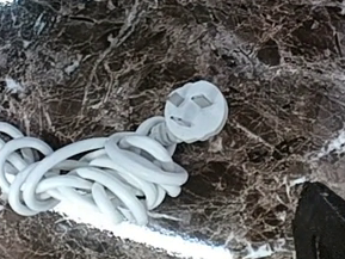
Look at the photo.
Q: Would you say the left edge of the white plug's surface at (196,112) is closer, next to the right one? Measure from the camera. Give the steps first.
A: Normal (right, down, forward): [-0.35, -0.19, -0.92]
Result: no
